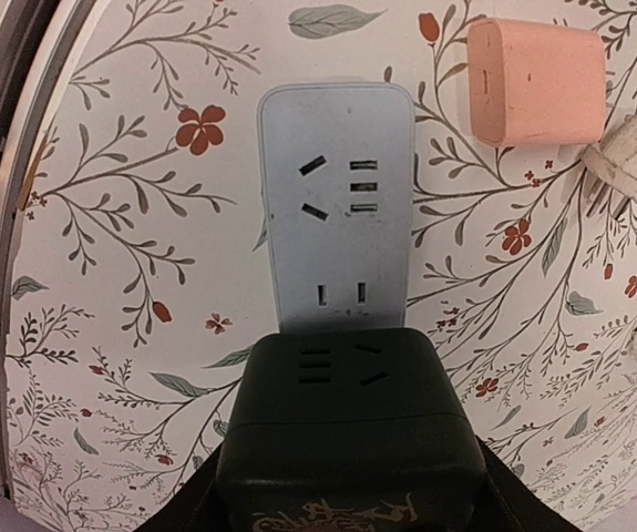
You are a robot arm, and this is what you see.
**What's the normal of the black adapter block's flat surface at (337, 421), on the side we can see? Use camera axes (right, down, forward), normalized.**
x=-0.07, y=-0.92, z=-0.37

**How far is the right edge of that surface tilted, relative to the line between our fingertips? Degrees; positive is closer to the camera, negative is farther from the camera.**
1

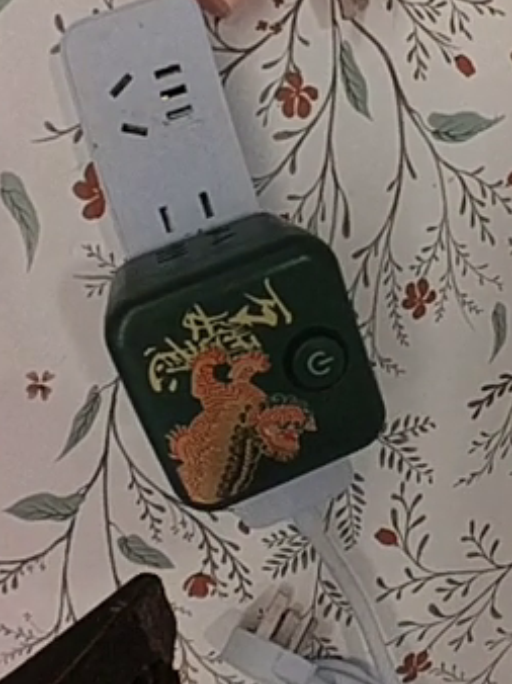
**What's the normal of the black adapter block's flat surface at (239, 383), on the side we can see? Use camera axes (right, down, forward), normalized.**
x=0.18, y=0.26, z=-0.95

